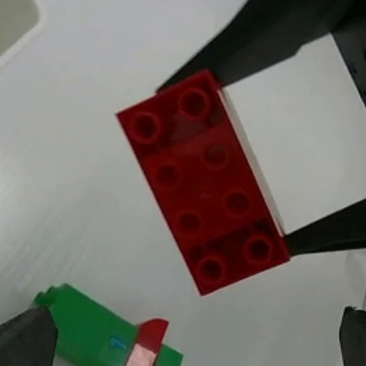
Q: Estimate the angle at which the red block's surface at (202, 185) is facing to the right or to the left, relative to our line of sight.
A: Left by 7°
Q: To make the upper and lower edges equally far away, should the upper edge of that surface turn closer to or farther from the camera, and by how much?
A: Turn it farther from the camera by 3°
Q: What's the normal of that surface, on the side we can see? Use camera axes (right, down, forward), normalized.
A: [-0.15, 0.05, -0.99]
